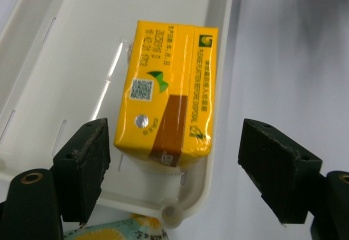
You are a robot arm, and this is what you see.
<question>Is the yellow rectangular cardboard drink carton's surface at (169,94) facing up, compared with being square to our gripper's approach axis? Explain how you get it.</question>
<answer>Normal (right, down, forward): (0.03, -0.29, -0.96)
Fingers: (-0.08, -0.30, 0.95)
Result: yes</answer>
